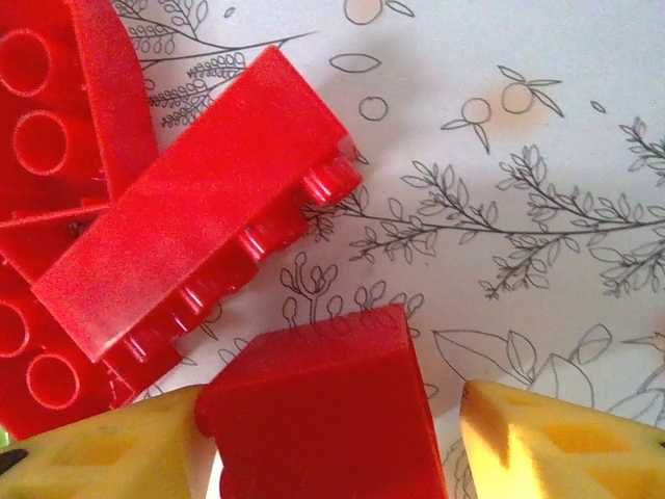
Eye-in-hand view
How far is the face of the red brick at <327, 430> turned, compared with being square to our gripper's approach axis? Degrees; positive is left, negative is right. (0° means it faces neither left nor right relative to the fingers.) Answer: 6
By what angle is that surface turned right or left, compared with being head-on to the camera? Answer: 7° left
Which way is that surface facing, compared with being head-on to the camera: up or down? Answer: down
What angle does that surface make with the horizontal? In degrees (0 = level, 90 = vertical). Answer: 2°
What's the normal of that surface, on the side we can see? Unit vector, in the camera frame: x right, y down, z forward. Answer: (-0.10, 0.12, -0.99)
